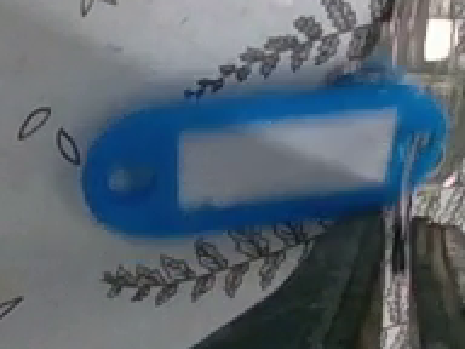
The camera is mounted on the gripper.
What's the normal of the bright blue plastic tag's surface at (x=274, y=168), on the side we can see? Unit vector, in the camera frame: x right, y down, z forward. (0.24, 0.49, -0.84)
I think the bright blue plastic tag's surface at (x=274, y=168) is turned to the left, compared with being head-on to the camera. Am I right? no
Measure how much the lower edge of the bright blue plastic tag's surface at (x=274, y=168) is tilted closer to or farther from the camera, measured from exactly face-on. farther from the camera by 30°
